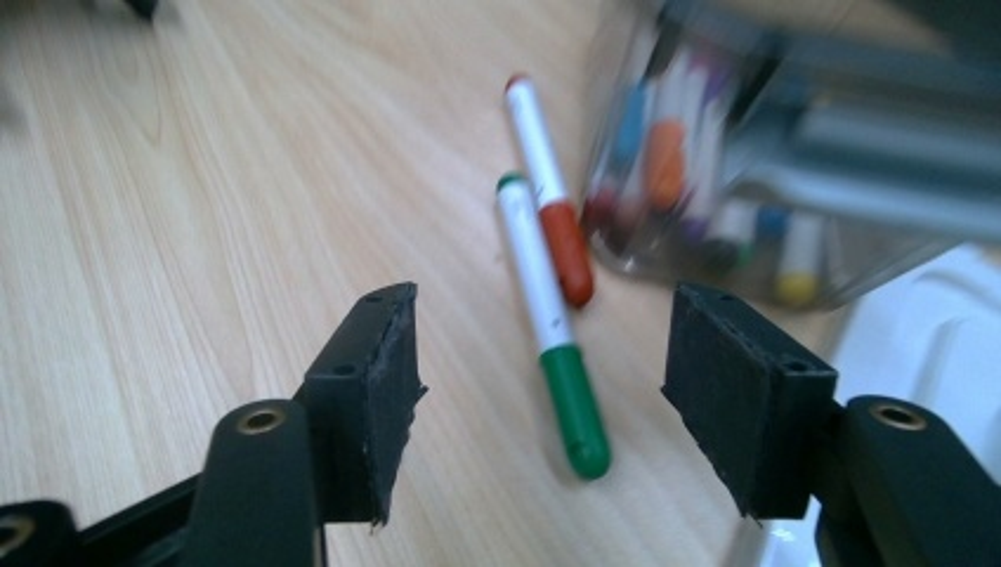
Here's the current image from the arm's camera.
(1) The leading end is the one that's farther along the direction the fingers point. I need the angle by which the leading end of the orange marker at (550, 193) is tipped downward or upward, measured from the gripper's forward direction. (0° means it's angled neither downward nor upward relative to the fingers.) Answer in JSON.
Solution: {"direction": "up", "degrees": 41}
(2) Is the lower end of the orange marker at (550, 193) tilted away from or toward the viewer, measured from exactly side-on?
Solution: Toward.
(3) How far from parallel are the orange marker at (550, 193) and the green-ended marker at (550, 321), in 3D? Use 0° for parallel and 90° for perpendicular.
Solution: 2°.
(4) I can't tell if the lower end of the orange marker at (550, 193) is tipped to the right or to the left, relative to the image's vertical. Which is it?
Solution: Right.
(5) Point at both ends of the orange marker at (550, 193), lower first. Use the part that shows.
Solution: (585, 304) and (513, 76)
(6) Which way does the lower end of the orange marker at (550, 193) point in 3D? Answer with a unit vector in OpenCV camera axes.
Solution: x=0.19, y=0.85, z=-0.50
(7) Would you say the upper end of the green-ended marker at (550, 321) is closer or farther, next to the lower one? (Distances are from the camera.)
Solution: Farther.
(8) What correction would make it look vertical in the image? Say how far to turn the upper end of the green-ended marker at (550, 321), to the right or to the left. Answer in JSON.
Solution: {"turn": "right", "degrees": 17}
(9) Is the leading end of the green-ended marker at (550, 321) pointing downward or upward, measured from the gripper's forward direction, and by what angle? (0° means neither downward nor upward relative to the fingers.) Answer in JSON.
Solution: {"direction": "up", "degrees": 42}
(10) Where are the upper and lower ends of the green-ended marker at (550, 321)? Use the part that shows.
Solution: (506, 174) and (596, 477)
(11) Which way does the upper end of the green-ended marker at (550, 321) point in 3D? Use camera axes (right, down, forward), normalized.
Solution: x=-0.22, y=-0.85, z=0.49
